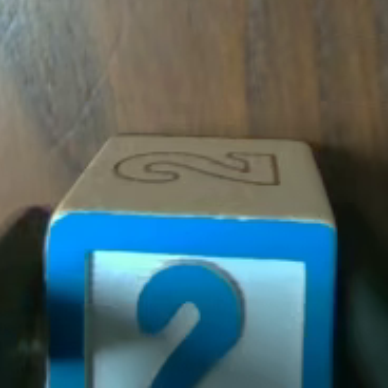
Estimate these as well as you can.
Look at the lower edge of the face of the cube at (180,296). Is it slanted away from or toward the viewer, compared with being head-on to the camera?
away
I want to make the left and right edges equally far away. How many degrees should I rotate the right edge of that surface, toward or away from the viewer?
turn it away from the viewer by 4°
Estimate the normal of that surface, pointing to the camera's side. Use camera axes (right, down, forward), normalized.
[-0.04, 0.35, -0.94]
